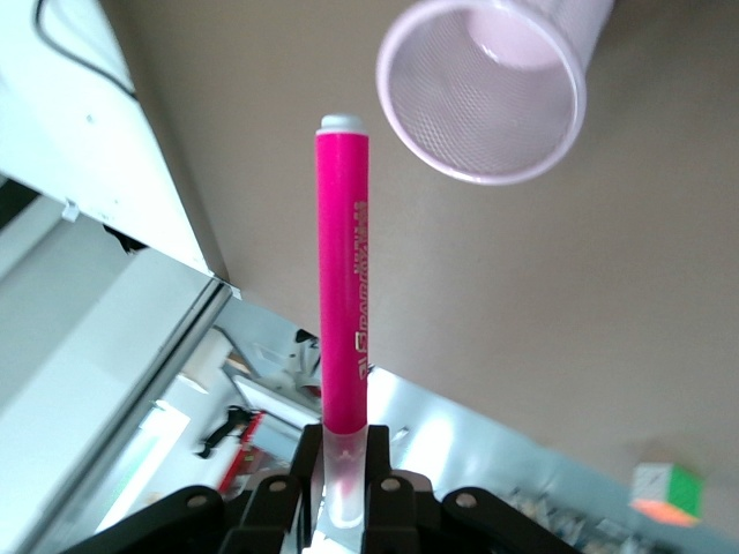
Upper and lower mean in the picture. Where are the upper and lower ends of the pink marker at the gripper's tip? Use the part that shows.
[341, 114] and [346, 527]
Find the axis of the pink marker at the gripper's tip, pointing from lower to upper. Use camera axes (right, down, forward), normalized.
x=0.00, y=-0.97, z=-0.24
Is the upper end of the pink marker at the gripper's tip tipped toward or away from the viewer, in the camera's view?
toward
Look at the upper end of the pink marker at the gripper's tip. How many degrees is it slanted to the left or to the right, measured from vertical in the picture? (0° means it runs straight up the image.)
left by 1°
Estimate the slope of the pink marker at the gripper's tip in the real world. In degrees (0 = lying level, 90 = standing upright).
42°
